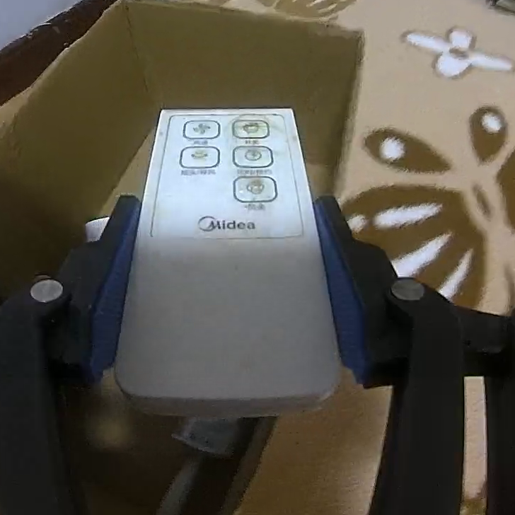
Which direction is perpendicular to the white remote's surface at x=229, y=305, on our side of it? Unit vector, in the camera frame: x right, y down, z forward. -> (0.07, -0.44, -0.89)
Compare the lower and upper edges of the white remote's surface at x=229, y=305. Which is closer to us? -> Lower
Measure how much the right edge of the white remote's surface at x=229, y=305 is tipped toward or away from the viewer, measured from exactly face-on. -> 1° away
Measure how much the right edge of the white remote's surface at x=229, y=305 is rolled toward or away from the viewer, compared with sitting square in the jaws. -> 1° away
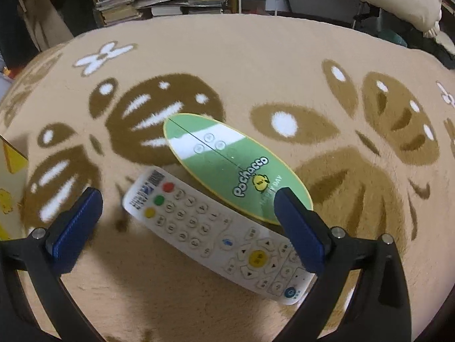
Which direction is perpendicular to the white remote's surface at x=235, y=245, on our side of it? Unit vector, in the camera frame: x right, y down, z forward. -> (-0.02, -0.35, -0.94)
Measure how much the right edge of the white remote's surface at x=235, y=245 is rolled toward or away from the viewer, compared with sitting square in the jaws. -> 11° toward
